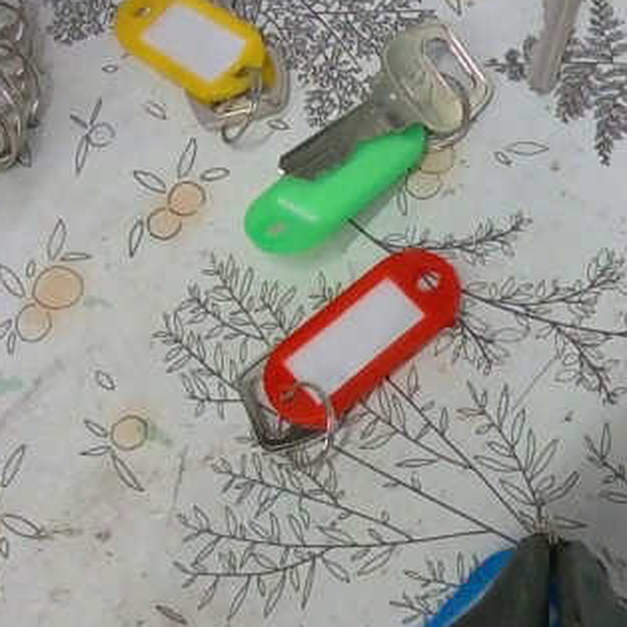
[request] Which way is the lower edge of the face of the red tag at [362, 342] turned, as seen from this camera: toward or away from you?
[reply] toward me
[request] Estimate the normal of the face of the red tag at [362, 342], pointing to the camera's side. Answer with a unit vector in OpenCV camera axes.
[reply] (-0.37, -0.45, -0.81)
